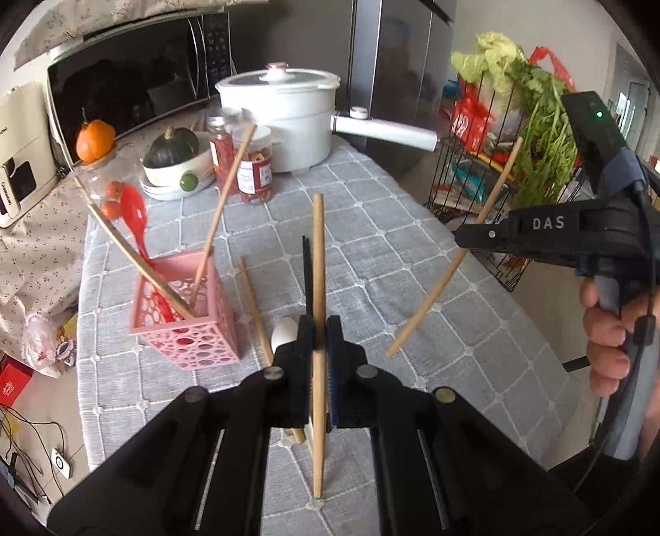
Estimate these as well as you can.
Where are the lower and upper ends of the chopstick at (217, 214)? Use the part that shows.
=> (192, 307) and (253, 124)
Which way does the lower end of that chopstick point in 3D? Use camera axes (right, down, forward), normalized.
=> x=-0.42, y=0.87, z=0.27
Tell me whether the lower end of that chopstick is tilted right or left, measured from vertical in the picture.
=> Left.
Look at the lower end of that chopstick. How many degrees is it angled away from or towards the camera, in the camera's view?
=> Away from the camera by 16 degrees.
